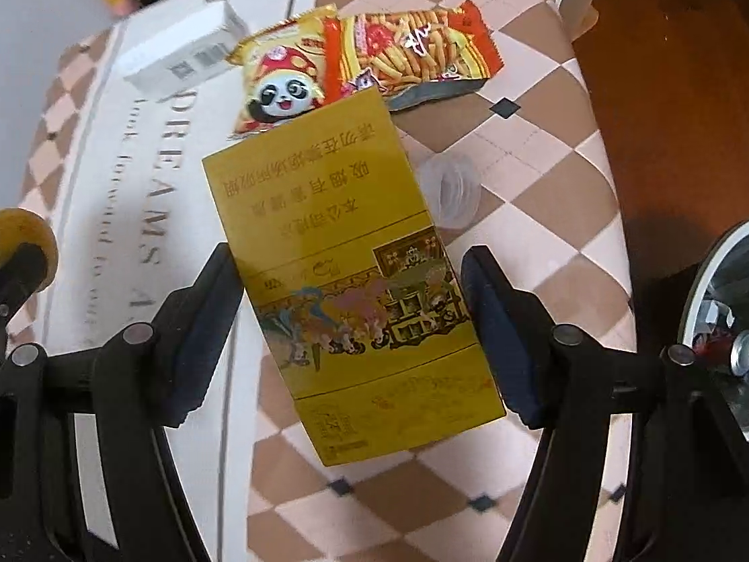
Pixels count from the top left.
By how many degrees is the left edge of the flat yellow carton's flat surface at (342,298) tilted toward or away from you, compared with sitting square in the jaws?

away by 7 deg

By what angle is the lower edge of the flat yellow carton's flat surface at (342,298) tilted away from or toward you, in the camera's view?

away by 7 deg

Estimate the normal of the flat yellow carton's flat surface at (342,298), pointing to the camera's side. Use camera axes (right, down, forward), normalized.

(-0.06, 0.08, -0.99)

